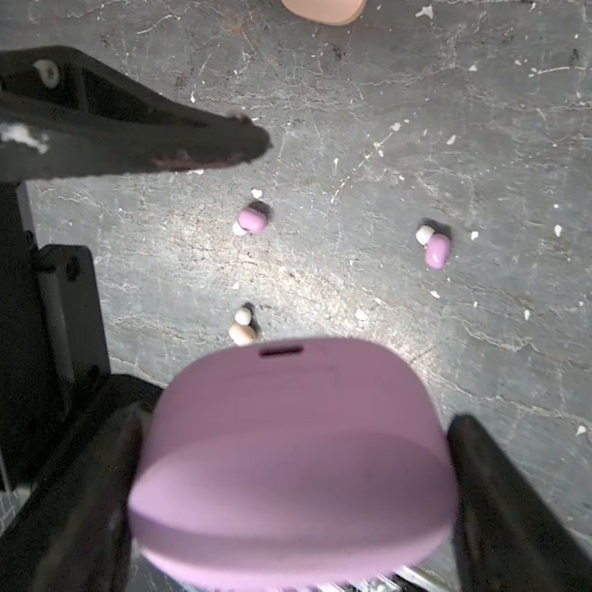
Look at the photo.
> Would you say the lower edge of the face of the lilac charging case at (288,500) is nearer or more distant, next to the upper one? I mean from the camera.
More distant
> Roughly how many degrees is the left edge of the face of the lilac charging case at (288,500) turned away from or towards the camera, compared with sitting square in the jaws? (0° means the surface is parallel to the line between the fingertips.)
1° towards
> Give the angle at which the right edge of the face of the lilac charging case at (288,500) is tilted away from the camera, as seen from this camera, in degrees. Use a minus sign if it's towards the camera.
2
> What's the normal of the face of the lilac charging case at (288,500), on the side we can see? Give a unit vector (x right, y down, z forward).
(0.03, 0.41, -0.91)
